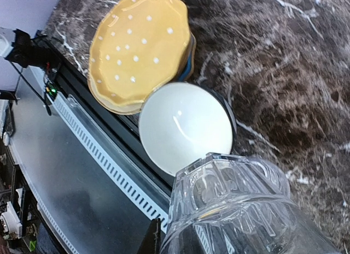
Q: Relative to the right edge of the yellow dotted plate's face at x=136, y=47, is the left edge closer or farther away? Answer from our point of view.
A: farther away
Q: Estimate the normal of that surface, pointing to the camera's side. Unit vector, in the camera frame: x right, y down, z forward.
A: x=-0.47, y=0.01, z=-0.88
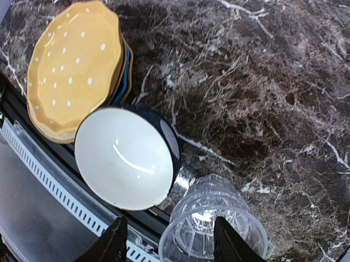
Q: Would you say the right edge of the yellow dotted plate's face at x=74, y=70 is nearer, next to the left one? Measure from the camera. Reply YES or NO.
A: YES
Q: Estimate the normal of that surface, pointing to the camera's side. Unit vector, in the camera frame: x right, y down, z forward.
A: x=-0.27, y=0.04, z=-0.96
